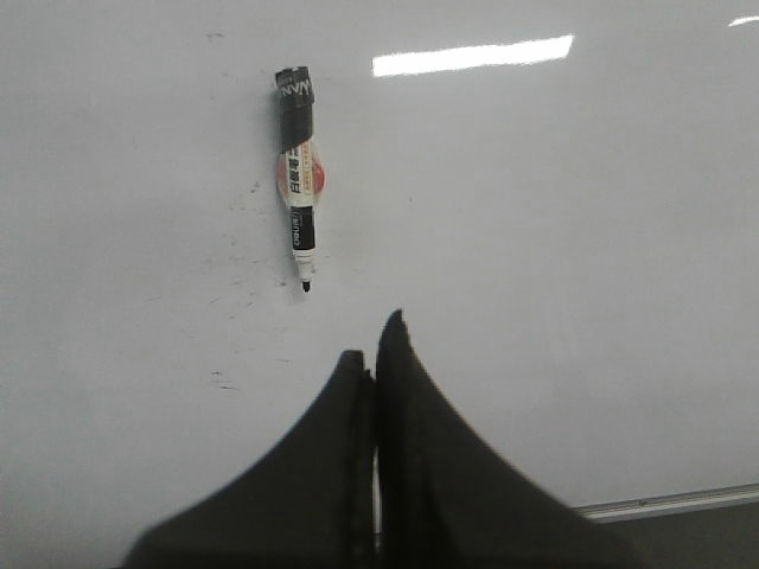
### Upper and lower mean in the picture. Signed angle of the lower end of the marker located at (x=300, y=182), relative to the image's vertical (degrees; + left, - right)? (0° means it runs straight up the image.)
-3

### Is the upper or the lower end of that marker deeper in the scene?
lower

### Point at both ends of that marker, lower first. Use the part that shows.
(x=306, y=291) and (x=294, y=66)

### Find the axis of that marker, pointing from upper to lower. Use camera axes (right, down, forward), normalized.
x=0.01, y=0.93, z=0.37

